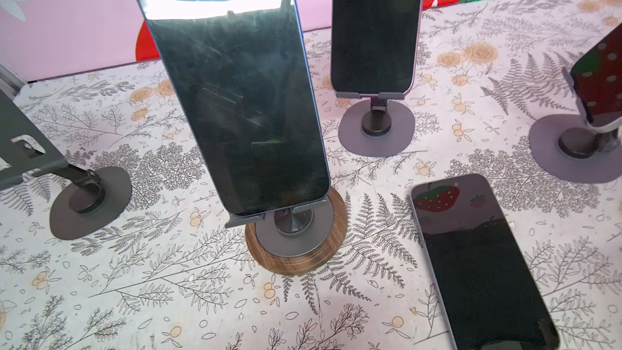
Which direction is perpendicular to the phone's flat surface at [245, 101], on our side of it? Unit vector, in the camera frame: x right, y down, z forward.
(0.00, 0.25, -0.97)

